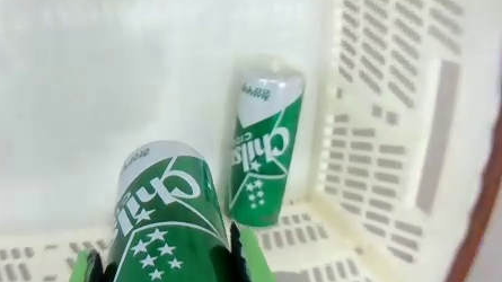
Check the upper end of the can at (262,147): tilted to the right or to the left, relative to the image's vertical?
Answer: Right.
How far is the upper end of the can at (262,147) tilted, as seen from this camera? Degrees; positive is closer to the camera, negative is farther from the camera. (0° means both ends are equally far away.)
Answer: 21
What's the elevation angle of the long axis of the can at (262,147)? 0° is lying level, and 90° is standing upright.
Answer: 2 degrees.
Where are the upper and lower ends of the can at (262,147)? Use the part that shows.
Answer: (275,67) and (247,226)
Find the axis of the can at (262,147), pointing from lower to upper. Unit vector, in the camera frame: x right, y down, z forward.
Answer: (0.15, -0.93, -0.33)
